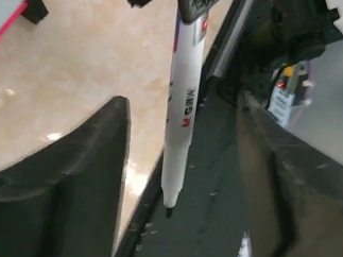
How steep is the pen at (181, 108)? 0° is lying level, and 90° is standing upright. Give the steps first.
Ends: upper (193, 12); lower (169, 208)
Axis, lower to upper (right, down, forward): x=0.09, y=-0.77, z=-0.63
Up: x=0.48, y=-0.22, z=-0.85
Result: 48 degrees
